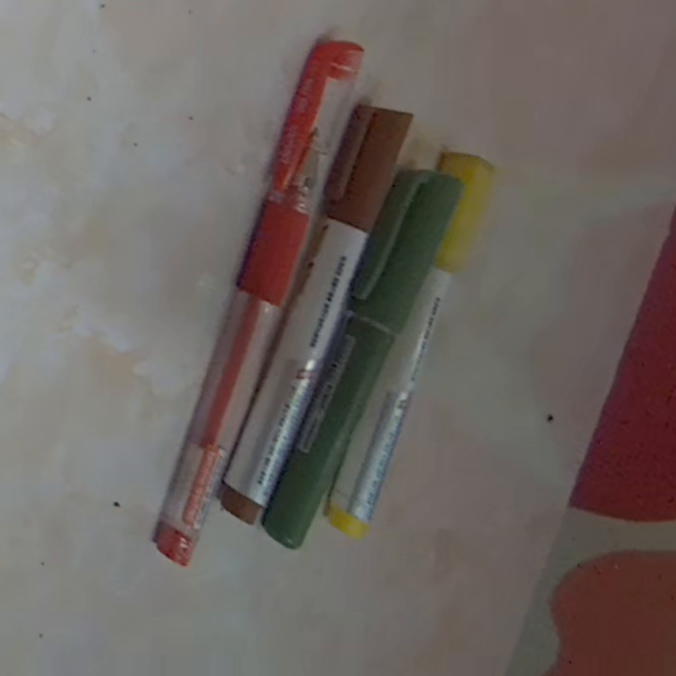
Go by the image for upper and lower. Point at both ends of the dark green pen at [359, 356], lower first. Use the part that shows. [281, 542] and [437, 170]
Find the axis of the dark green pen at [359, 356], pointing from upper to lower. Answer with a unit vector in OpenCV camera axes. (-0.42, 0.91, -0.06)
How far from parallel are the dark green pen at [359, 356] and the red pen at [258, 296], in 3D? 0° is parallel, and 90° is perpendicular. 12°
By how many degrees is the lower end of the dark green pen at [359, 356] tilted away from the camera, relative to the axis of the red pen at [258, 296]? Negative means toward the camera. -11
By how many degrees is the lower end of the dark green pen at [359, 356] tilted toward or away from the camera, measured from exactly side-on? Toward the camera by 3°
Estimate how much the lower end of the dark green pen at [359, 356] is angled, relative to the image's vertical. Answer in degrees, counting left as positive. 23
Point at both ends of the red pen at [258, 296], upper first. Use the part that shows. [339, 40] and [174, 561]
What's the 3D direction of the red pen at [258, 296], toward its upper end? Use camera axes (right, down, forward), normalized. (0.36, -0.92, -0.13)
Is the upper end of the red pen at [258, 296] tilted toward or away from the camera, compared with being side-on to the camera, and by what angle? Toward the camera by 8°
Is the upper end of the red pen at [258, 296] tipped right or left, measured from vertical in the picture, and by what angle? Right by 18°
